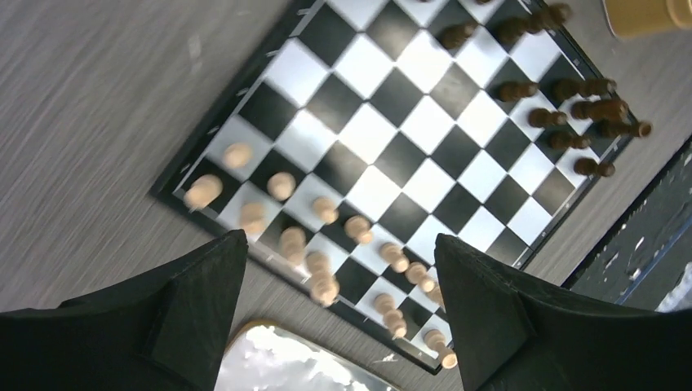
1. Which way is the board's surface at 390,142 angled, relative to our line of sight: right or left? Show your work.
Normal (right, down, forward): [0.20, 0.22, -0.95]
Result: Right.
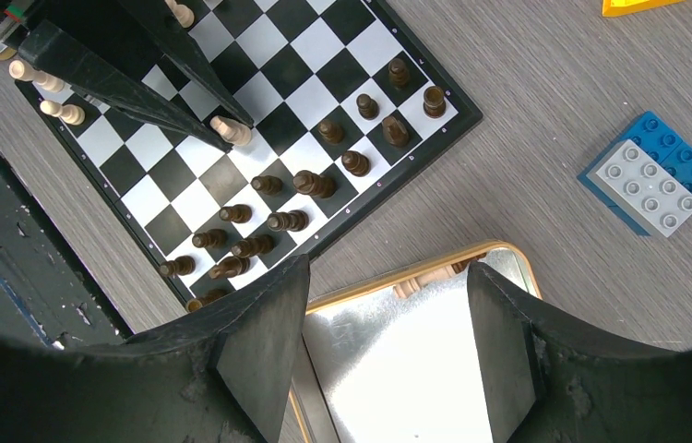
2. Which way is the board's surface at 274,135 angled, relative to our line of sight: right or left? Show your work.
Normal (right, down, forward): [-0.23, 0.01, -0.97]
Result: Left.
